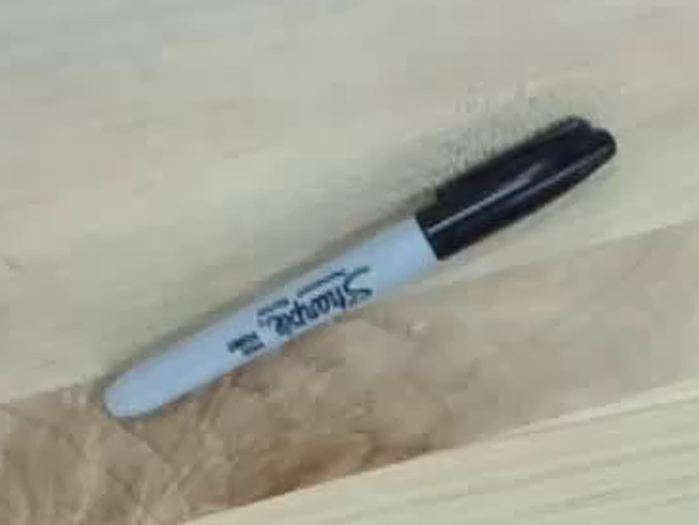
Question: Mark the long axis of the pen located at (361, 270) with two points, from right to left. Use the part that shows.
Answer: (611, 134) and (103, 410)

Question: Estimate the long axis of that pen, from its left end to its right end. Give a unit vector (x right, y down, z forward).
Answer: [0.87, -0.49, -0.08]

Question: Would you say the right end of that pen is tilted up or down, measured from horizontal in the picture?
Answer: Up.

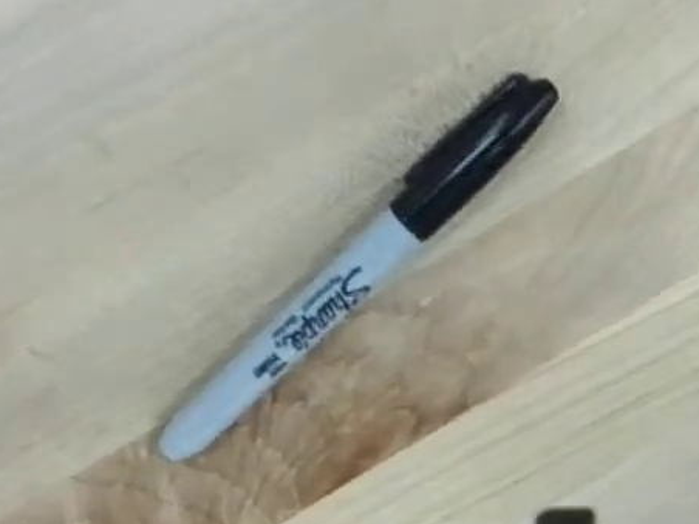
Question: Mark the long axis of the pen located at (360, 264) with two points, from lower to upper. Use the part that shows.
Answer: (169, 460) and (544, 76)

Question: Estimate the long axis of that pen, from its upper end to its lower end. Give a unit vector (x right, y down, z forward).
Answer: [-0.68, 0.72, 0.18]

